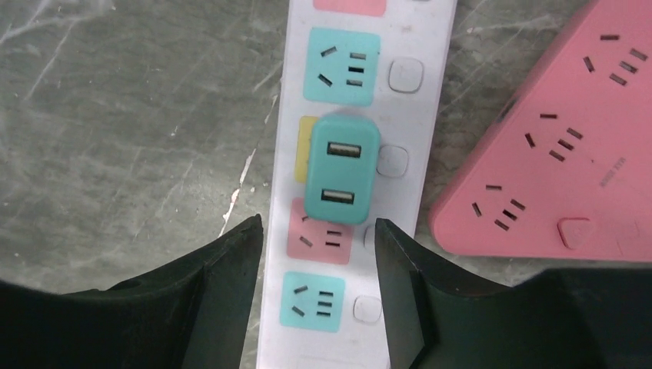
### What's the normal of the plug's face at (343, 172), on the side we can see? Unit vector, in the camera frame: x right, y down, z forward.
(-0.08, 0.20, -0.98)

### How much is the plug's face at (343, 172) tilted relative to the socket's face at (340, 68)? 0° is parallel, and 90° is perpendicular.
0°.

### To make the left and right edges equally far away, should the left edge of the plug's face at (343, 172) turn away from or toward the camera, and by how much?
Turn it toward the camera by 2°.

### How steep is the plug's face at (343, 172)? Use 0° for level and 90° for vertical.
0°.

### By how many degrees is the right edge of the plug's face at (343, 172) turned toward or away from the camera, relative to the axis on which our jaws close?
Toward by 3°.

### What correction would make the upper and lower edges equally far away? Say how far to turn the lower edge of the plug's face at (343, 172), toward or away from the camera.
Turn it toward the camera by 9°.

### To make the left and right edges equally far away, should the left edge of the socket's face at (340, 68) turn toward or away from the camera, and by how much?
Turn it toward the camera by 2°.

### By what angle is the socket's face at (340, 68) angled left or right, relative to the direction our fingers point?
Left by 4°.

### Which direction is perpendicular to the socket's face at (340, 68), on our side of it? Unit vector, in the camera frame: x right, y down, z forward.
(-0.08, 0.20, -0.98)

